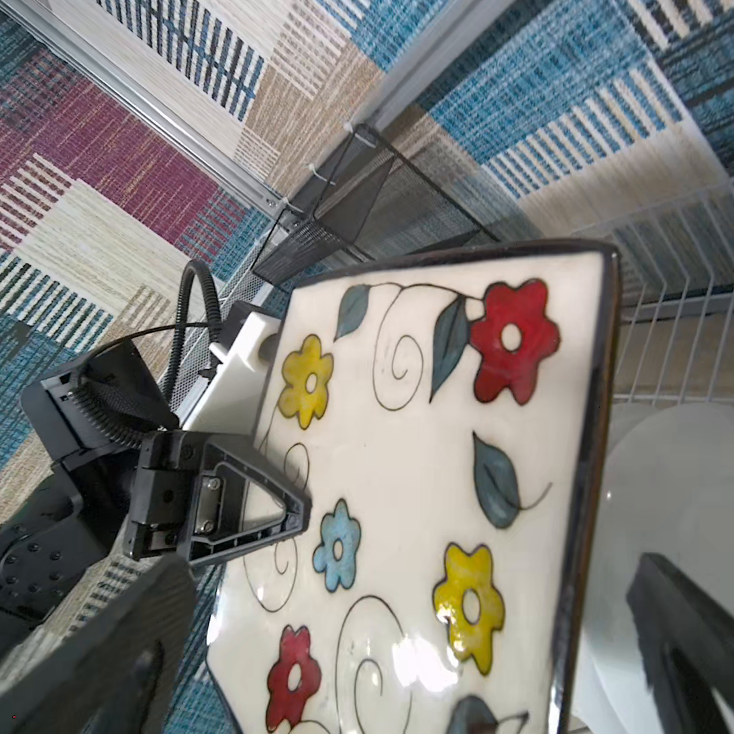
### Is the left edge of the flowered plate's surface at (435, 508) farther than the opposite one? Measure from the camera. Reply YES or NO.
YES

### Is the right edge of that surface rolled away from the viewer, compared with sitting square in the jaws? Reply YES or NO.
NO

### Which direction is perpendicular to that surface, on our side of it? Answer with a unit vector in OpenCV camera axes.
(-0.78, -0.18, -0.60)

